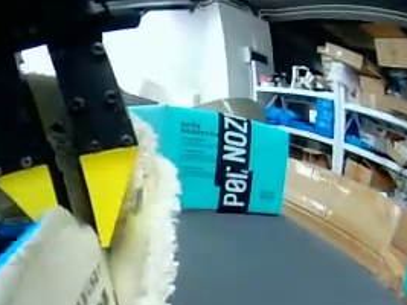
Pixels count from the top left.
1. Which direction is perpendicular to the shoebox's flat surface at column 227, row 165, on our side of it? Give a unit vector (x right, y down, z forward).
(0.52, 0.13, -0.85)
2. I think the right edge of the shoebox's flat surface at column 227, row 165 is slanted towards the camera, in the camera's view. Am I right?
No
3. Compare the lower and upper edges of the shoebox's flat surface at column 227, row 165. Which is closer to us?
Upper
